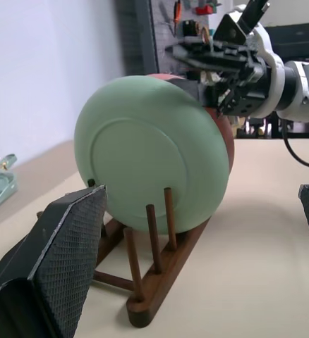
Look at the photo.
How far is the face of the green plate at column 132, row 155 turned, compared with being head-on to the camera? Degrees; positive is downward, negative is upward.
22
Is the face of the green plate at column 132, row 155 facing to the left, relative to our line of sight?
Yes
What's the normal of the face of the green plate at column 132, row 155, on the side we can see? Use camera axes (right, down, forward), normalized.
(-0.44, 0.37, -0.82)
